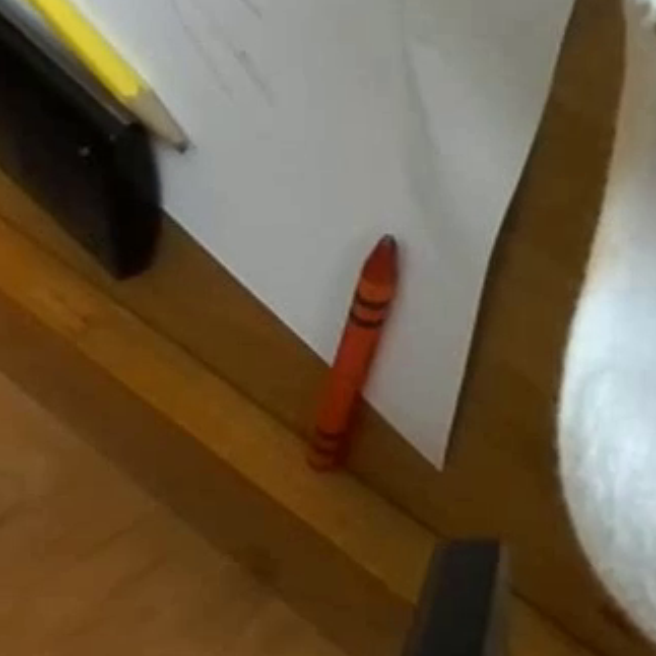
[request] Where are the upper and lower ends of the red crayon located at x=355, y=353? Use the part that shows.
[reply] x=390, y=236 and x=320, y=471
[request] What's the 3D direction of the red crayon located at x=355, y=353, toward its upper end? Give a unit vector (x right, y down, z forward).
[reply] x=0.17, y=-0.65, z=-0.74
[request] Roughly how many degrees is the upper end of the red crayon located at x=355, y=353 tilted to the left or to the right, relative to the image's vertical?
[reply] Right by 17 degrees.
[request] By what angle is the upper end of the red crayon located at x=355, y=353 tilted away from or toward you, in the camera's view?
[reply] Toward by 49 degrees.
